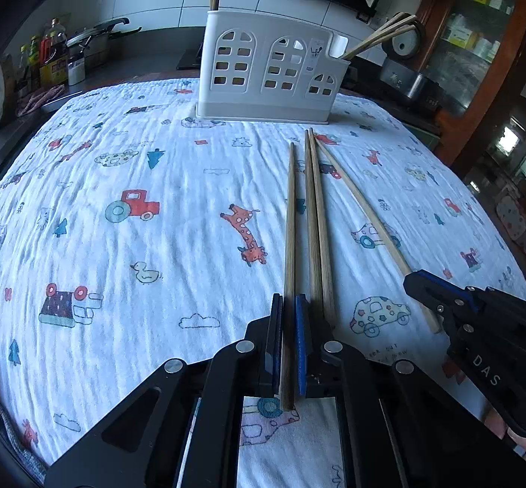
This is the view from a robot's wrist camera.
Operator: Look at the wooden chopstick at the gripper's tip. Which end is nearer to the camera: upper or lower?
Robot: lower
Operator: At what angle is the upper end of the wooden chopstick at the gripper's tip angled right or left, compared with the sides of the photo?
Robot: right by 1°
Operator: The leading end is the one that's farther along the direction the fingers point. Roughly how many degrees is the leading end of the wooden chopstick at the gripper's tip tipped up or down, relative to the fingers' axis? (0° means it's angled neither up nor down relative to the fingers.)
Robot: up by 37°
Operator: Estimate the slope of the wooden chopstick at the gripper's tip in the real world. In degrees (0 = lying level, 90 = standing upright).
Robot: 0°
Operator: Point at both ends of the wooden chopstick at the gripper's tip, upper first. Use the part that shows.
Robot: 292,142 and 286,410
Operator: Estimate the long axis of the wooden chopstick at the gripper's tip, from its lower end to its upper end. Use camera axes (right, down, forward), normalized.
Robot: (0.09, -0.79, 0.60)
